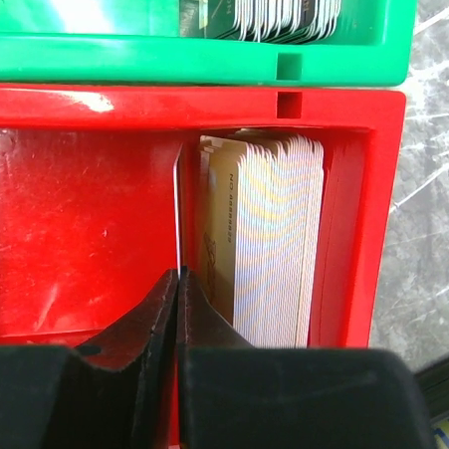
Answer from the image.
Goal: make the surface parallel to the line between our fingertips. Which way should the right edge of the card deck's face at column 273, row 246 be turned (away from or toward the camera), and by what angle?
turn it toward the camera by 9°

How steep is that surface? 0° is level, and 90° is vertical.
1°

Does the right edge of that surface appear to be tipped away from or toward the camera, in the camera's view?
away from the camera

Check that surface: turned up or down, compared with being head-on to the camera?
down

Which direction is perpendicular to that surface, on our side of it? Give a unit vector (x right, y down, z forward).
[0.23, 0.26, -0.94]

